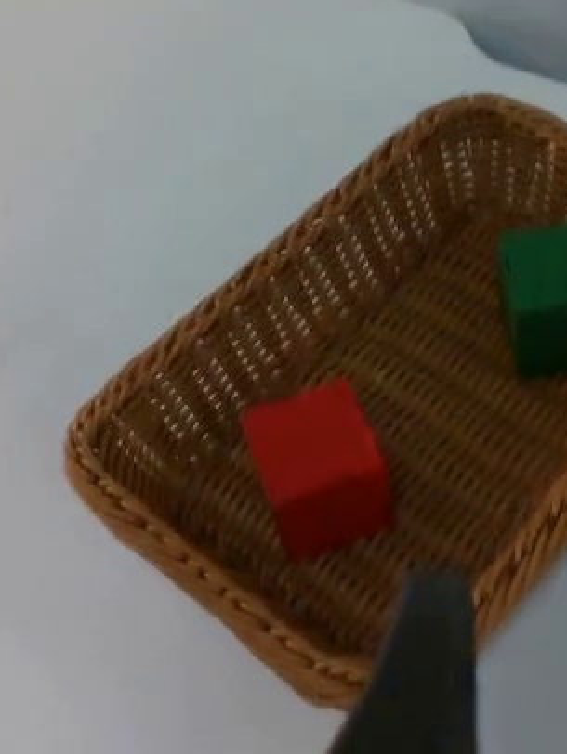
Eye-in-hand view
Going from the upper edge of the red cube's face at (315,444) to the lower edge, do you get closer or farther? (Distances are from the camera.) Closer.
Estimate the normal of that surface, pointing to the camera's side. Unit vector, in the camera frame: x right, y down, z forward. (-0.16, -0.59, -0.79)
